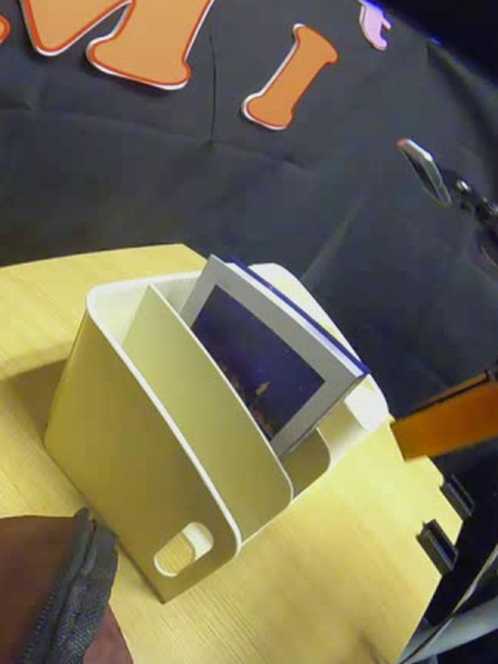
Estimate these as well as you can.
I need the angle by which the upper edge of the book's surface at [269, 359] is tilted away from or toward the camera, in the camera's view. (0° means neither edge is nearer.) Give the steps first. Normal (right, down, forward): [-0.56, 0.08, -0.82]
Result: 8° toward
